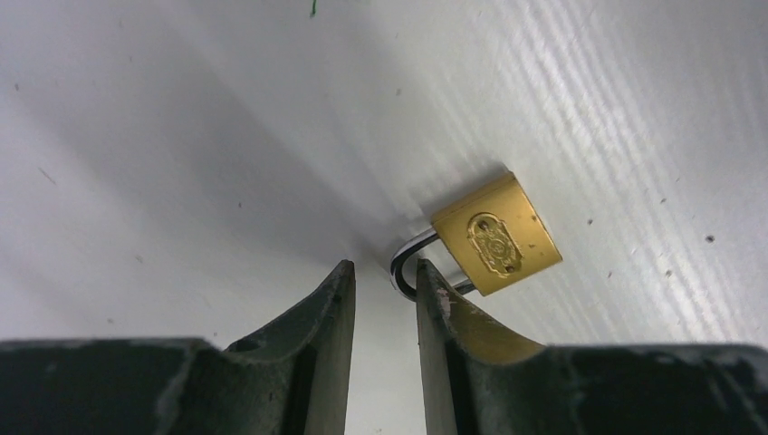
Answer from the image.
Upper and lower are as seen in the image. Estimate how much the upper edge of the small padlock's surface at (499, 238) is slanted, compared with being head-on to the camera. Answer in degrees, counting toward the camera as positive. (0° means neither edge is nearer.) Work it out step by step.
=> Normal (right, down, forward): x=-0.18, y=0.34, z=-0.92
Result: 23
